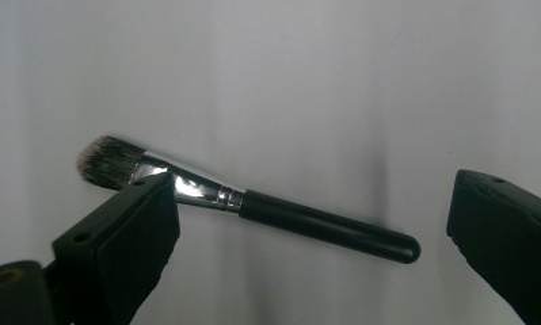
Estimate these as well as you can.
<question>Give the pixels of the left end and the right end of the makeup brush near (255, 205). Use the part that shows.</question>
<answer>(81, 150) and (419, 255)</answer>
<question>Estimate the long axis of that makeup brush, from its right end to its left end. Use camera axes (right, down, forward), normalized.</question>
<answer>[-0.95, -0.29, 0.13]</answer>
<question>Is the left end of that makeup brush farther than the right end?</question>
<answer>yes</answer>
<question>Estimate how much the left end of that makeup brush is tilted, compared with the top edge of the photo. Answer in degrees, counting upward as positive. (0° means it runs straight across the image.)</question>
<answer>17</answer>
